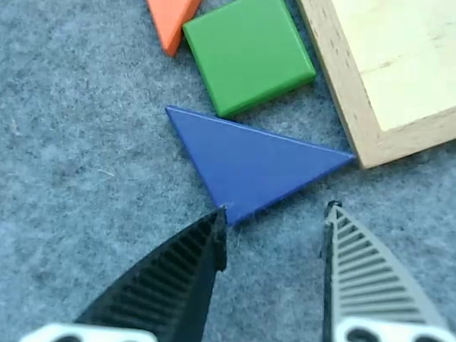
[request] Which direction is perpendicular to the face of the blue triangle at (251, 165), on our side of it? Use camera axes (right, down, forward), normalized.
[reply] x=-0.14, y=-0.06, z=-0.99
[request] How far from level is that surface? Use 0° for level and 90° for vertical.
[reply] 1°
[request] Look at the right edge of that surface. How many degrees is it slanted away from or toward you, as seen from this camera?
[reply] 4° toward
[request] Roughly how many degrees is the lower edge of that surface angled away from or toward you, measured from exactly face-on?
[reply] 4° toward
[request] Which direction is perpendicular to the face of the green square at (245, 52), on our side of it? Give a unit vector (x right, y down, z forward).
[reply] x=-0.13, y=-0.08, z=-0.99
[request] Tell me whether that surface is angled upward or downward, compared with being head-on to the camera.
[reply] Up
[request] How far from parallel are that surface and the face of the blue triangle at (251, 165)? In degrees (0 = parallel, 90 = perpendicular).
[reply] 1°
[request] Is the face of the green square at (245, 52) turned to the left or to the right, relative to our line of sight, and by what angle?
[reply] 5° left
